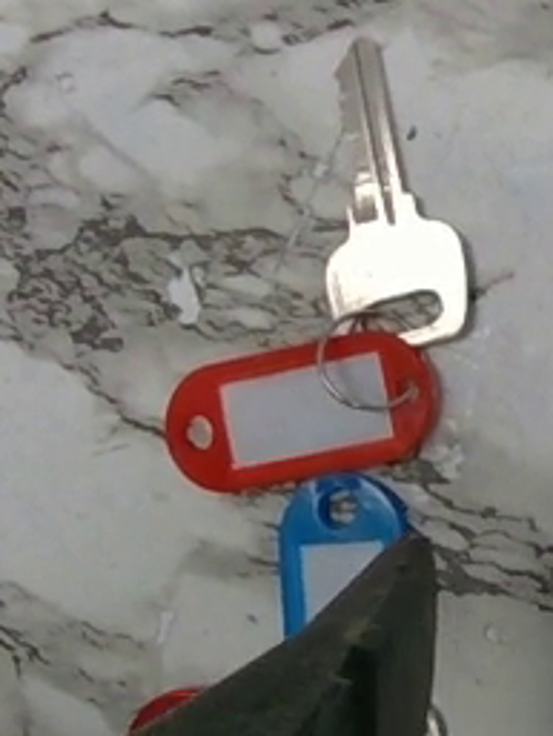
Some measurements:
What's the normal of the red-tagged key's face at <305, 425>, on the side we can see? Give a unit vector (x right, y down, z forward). x=-0.47, y=-0.06, z=-0.88
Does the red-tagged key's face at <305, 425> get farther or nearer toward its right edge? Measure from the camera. nearer
